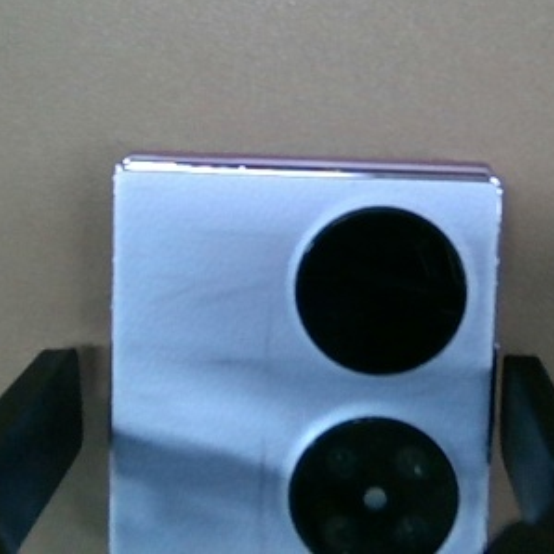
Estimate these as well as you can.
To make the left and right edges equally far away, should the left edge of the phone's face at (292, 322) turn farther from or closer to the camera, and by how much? Turn it closer to the camera by 6°
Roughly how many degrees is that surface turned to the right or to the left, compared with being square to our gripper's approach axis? Left by 2°
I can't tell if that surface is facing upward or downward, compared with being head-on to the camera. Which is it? Down
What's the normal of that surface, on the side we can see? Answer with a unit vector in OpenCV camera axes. x=-0.12, y=0.26, z=-0.96
